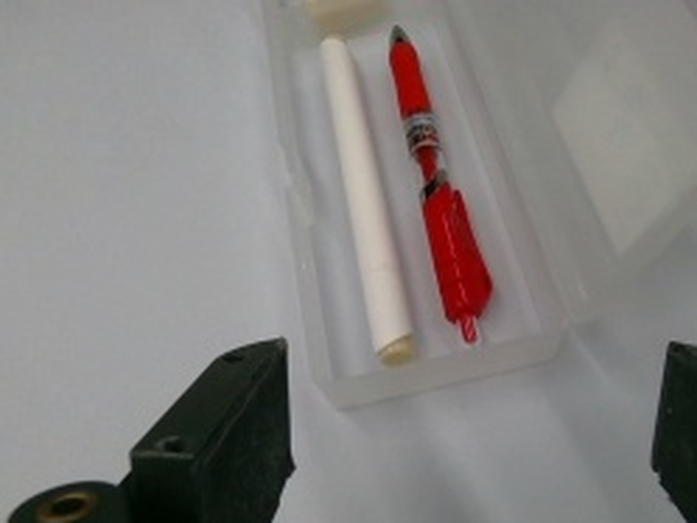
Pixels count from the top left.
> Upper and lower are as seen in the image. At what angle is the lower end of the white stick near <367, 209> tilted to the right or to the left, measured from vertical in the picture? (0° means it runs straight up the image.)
11° right.
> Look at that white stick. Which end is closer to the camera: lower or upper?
Lower.
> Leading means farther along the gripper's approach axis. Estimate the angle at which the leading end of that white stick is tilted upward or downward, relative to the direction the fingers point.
43° up.
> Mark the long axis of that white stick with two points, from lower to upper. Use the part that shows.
<399, 364> and <333, 36>
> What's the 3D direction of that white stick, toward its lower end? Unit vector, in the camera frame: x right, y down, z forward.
(0.13, 0.79, -0.59)
